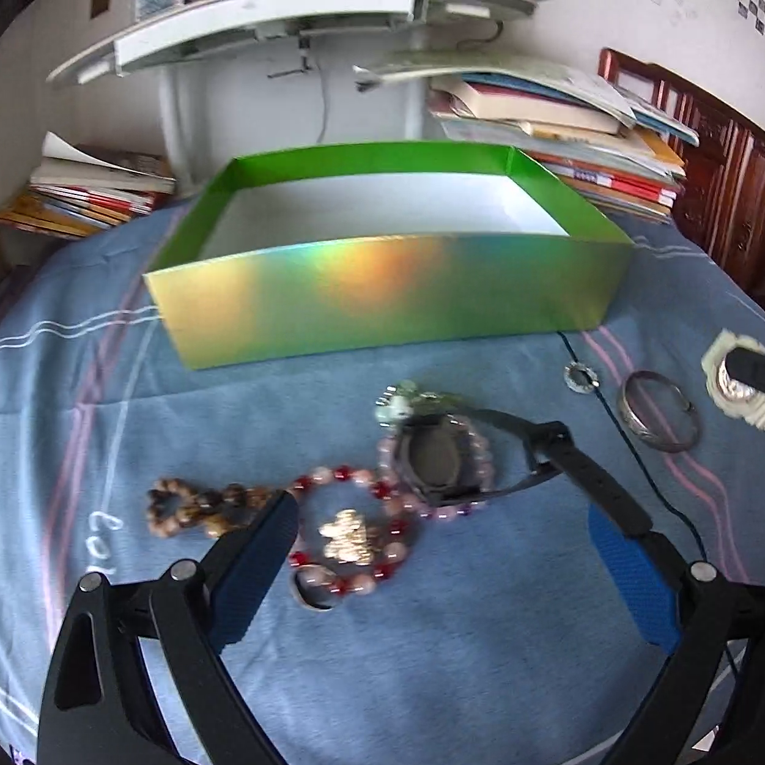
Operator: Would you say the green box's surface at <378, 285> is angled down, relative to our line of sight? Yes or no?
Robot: Yes.
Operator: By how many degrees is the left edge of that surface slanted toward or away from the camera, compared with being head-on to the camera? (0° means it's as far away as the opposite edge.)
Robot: 7 deg toward.
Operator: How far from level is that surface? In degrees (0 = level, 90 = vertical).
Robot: 89 deg.
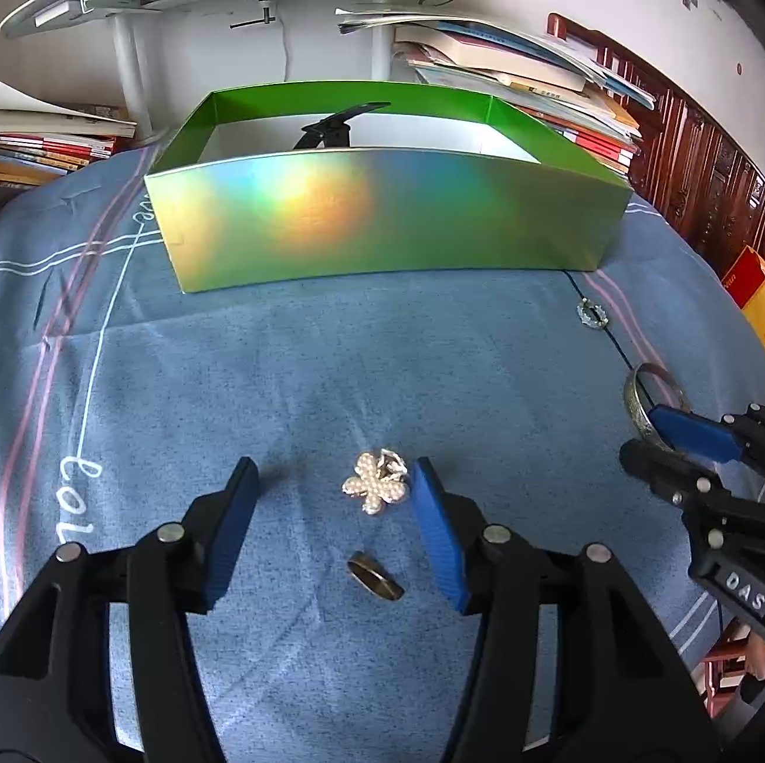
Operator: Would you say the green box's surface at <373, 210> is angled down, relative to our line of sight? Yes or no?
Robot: Yes.
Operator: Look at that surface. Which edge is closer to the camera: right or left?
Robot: Left.
